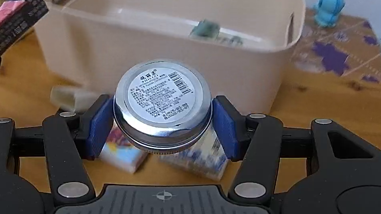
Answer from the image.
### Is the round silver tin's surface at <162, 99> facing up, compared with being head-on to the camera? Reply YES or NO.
YES

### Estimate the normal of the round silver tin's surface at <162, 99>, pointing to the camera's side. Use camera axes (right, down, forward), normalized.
[0.09, -0.52, -0.85]

